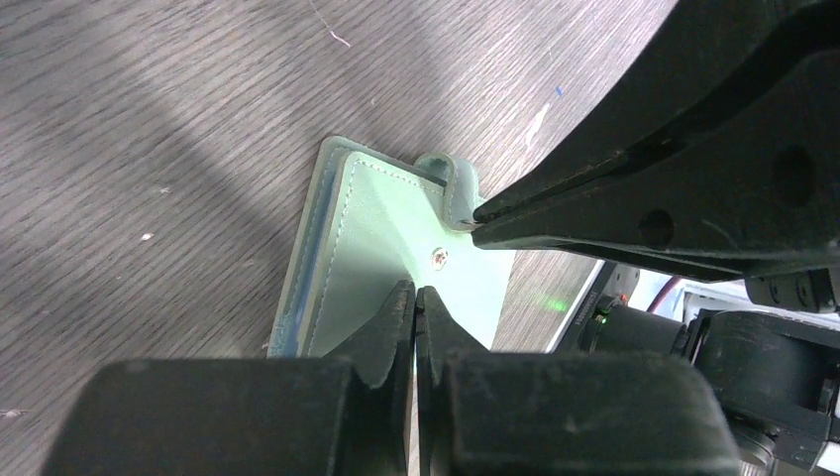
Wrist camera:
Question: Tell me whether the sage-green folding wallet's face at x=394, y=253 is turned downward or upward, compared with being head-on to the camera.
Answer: Down.

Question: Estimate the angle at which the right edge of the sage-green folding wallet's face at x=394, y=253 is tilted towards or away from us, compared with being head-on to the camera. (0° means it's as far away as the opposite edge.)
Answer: 40° away.

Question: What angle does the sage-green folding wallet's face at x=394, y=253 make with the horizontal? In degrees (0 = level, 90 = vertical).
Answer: 6°.

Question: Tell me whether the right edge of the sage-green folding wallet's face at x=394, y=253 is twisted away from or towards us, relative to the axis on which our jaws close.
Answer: Away.

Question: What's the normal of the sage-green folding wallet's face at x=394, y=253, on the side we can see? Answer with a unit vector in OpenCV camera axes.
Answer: [0.67, 0.18, -0.72]

